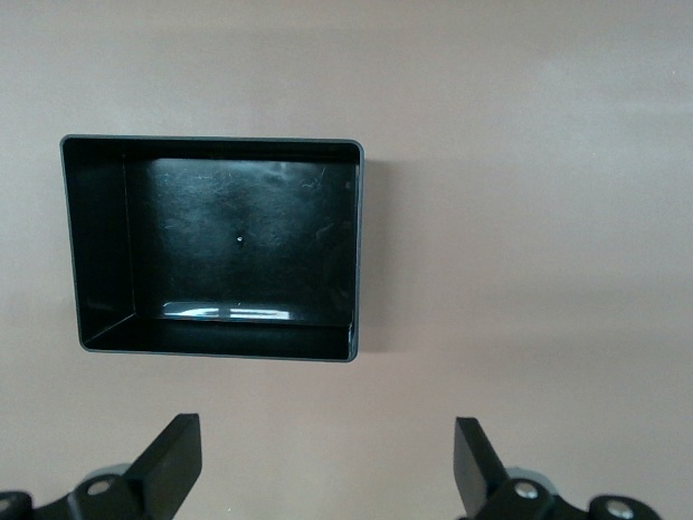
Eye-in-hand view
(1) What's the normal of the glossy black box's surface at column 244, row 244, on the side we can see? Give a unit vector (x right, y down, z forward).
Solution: [-0.06, 0.15, -0.99]
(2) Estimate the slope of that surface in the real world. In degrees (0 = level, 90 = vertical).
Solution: 1°.
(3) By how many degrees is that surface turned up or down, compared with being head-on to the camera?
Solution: 7° down.
